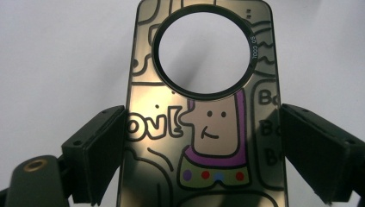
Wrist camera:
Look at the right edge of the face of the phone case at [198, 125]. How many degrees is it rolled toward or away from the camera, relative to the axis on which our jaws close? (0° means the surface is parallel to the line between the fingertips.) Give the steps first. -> Normal (right, down, forward): (-0.01, -0.22, -0.97)
Line between the fingertips: (1.00, 0.00, 0.00)
Result: Toward by 1 deg
